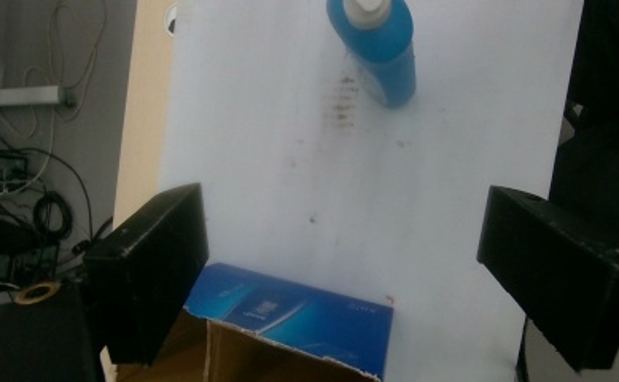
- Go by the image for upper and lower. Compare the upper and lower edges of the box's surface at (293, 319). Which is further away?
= upper
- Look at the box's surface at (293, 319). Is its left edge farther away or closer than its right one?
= closer
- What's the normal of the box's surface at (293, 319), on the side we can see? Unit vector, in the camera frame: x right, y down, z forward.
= x=0.17, y=-0.98, z=-0.05
